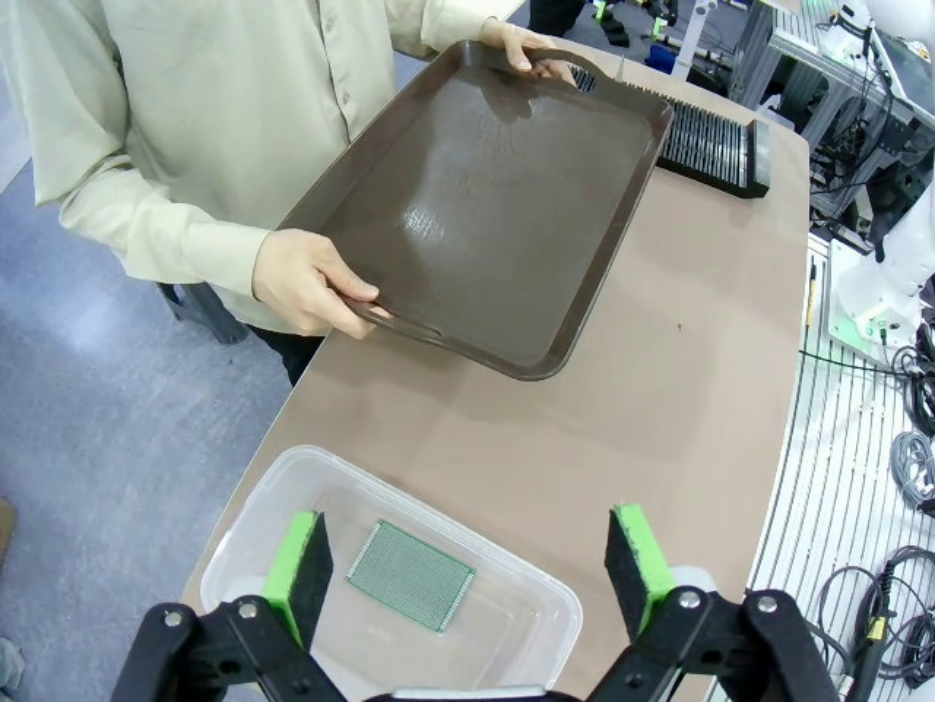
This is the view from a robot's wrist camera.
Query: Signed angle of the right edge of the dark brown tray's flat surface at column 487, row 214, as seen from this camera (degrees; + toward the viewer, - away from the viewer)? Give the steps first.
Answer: Normal (right, down, forward): [-0.06, -0.41, -0.91]
Result: 2
